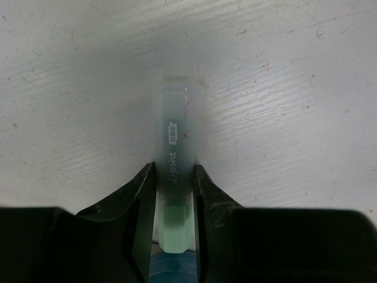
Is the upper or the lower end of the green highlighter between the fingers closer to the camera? Upper.
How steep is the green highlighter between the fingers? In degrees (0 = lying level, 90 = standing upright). 6°.
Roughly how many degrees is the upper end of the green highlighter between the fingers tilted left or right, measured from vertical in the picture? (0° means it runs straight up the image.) Right by 1°.
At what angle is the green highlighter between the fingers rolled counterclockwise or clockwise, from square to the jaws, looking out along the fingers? Clockwise by 2°.
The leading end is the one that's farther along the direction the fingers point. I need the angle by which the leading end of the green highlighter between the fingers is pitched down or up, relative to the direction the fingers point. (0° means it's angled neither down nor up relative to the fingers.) Up by 57°.
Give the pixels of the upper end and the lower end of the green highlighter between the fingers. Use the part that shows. (176, 78) and (173, 253)
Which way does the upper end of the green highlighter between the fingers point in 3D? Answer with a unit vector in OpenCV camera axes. (0.03, -0.95, -0.30)
